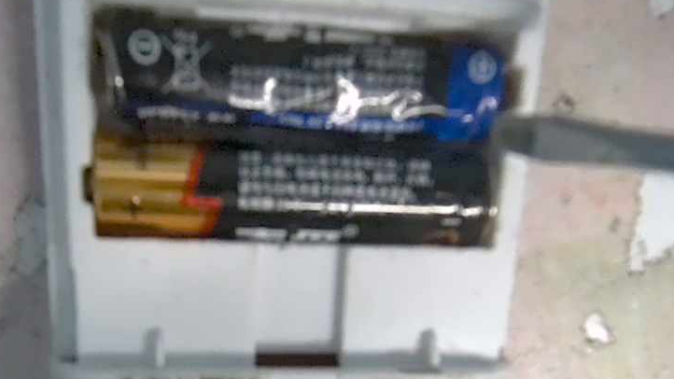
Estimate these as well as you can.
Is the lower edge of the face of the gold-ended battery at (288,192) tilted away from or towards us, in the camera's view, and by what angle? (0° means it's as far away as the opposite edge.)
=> Towards by 3 degrees.
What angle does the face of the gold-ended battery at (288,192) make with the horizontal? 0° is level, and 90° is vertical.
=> 4 degrees.
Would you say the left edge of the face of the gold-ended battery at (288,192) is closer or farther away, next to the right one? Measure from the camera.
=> Closer.
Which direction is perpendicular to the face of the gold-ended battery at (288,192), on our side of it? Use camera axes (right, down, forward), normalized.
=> [0.26, -0.06, -0.96]
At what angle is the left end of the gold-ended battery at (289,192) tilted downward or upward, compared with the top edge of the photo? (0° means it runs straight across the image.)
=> Up by 3 degrees.
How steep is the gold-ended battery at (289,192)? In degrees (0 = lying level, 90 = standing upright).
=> 1 degree.
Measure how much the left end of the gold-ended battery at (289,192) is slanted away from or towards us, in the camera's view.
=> Towards by 12 degrees.
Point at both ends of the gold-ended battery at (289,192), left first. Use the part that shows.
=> (85,183) and (495,202)
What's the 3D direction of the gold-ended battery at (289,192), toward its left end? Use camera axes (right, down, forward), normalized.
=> [-0.97, -0.06, -0.25]
